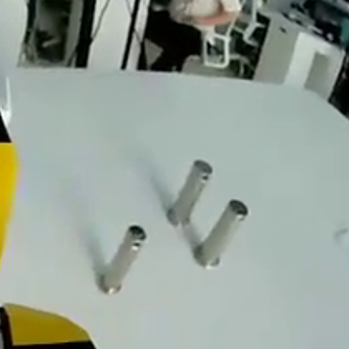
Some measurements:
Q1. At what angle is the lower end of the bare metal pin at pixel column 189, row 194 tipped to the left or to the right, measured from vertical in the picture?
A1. to the left by 27°

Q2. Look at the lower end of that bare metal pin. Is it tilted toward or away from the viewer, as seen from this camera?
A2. away from the viewer

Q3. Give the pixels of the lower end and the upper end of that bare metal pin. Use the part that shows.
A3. column 173, row 225 and column 205, row 162

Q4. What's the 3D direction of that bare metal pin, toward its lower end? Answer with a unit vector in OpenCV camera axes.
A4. x=-0.36, y=0.78, z=0.51

